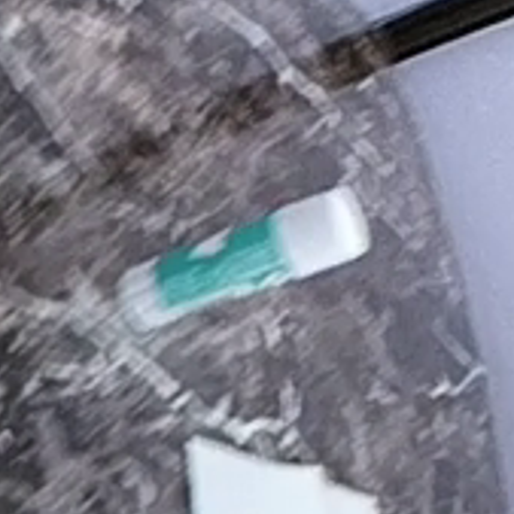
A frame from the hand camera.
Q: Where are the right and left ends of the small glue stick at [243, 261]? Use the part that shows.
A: [365, 215] and [121, 309]
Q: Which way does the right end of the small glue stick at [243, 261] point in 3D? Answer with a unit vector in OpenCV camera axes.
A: x=0.85, y=-0.34, z=-0.41
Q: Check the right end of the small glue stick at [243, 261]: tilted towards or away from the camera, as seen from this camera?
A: towards
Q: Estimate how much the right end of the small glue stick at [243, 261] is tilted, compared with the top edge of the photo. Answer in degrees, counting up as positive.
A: 21
